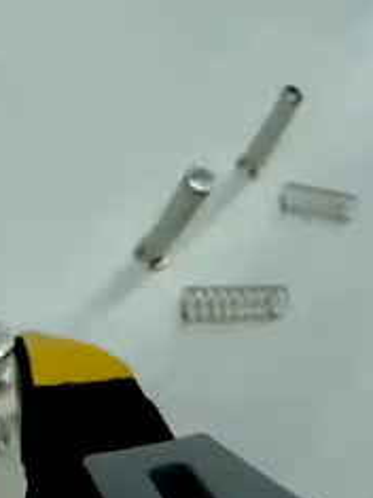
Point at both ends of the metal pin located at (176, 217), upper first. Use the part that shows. (206, 169) and (144, 263)
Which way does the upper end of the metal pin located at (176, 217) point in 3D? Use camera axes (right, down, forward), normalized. x=0.39, y=-0.49, z=-0.78
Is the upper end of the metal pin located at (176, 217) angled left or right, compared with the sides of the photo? right
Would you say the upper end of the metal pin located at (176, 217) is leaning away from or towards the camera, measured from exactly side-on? towards the camera
